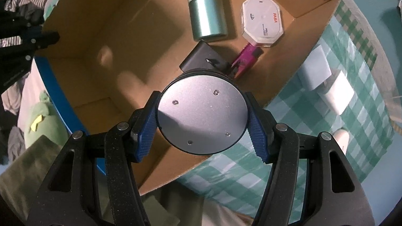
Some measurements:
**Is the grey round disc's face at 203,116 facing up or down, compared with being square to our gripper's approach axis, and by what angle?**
17 deg up

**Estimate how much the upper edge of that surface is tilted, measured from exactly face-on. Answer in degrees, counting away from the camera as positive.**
-20

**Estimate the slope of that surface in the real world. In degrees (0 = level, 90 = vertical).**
3 deg

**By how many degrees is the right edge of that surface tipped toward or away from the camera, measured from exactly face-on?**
1 deg toward the camera

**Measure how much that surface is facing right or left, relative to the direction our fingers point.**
2 deg left

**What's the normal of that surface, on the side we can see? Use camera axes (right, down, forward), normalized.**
(-0.04, 0.33, -0.94)

